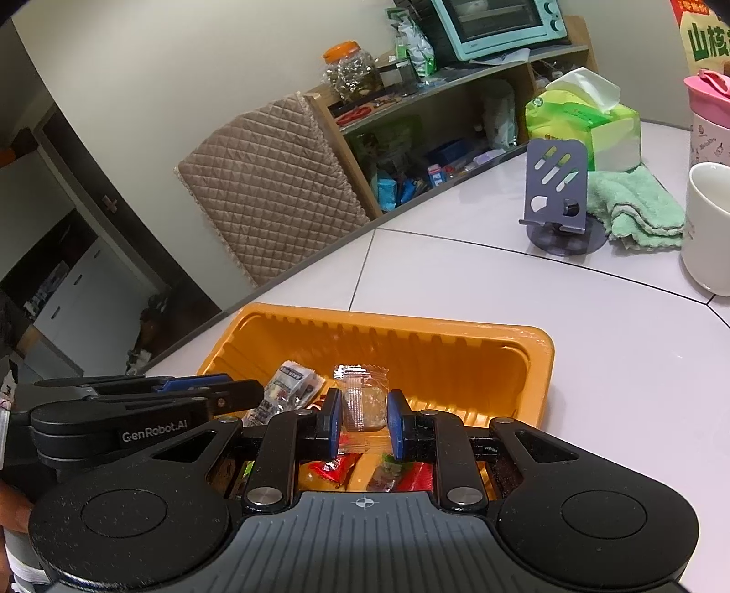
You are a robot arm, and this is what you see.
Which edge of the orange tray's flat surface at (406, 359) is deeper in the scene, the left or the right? The left edge
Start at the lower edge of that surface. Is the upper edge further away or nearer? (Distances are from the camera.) Nearer
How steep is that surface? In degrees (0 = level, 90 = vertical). 76°
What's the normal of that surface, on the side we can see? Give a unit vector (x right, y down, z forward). [-0.52, 0.56, -0.65]
